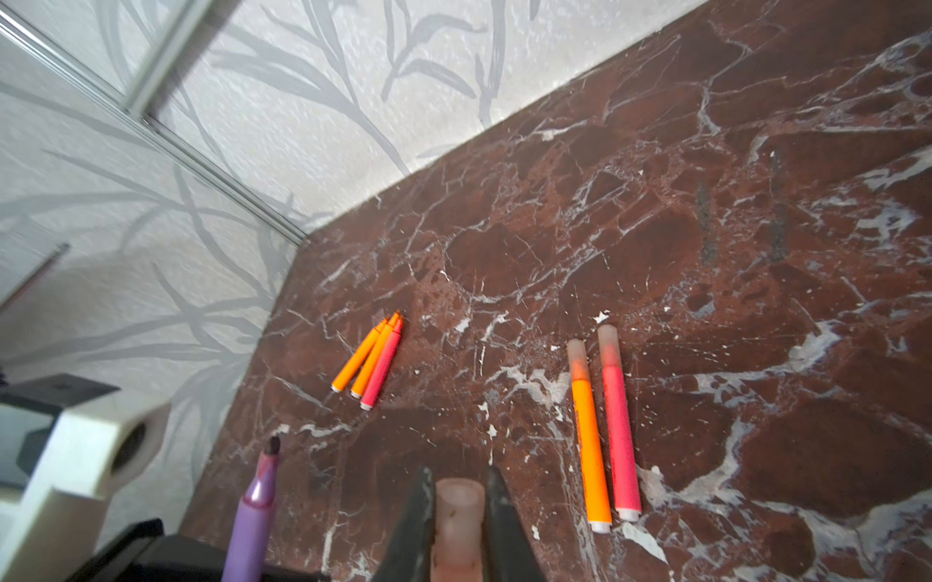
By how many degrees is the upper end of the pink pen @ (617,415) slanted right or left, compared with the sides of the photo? 6 degrees left.
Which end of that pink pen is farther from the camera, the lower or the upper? Upper.
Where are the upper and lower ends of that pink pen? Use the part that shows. (607,324) and (629,521)
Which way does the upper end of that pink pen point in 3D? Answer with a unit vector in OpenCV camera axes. [0.12, -0.84, 0.53]
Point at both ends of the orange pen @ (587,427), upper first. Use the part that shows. (575,339) and (601,533)
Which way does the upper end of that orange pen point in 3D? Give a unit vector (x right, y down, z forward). [0.05, -0.82, 0.57]
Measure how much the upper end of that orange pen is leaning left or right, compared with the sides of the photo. 8 degrees left.
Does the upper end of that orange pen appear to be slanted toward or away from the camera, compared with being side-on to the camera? Away.
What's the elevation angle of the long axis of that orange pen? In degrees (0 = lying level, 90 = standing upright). 0 degrees.
